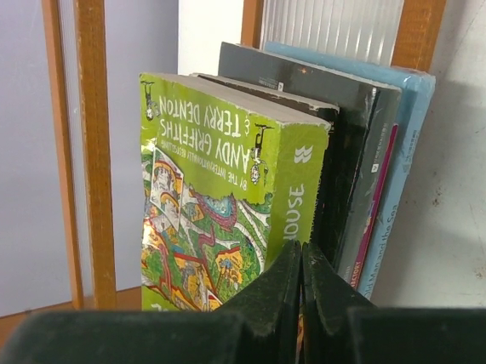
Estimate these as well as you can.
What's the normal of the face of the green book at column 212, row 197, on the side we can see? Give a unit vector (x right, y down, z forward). [-0.85, 0.12, -0.52]
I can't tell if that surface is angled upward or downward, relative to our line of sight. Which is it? Downward
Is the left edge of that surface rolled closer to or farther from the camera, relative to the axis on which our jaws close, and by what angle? Farther from the camera by 48°
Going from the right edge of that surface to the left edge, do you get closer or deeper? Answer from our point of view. Deeper
